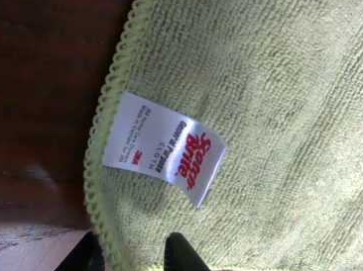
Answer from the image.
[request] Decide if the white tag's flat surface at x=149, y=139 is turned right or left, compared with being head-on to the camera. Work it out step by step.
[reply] Normal (right, down, forward): x=0.45, y=0.32, z=-0.84
Result: right
